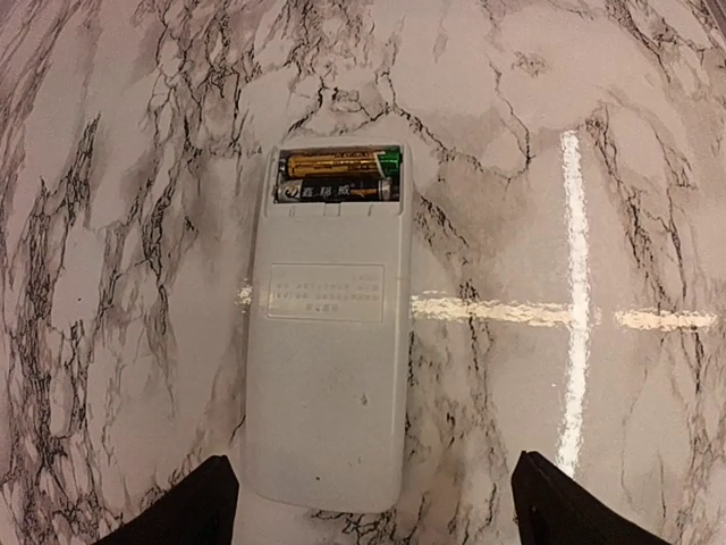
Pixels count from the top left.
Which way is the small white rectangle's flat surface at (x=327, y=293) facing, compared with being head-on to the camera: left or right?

Left

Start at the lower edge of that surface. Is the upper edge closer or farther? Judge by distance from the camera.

Farther

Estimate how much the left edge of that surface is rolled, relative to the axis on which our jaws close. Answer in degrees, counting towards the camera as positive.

-7

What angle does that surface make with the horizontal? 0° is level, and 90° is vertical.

1°

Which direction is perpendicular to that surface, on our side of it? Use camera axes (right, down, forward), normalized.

[-0.15, -0.19, -0.97]

